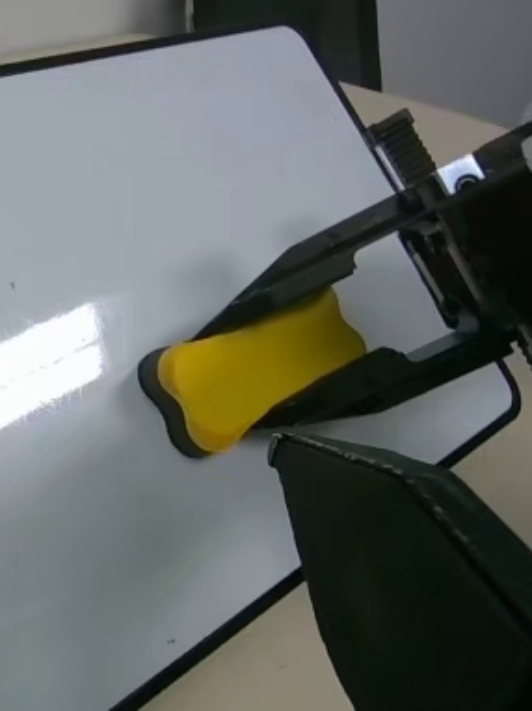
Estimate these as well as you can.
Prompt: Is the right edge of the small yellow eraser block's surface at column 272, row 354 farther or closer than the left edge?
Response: Farther.

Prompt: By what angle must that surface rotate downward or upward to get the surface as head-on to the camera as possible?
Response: Turn it downward by 20°.

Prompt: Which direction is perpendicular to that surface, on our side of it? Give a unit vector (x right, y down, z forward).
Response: [0.47, -0.29, -0.83]

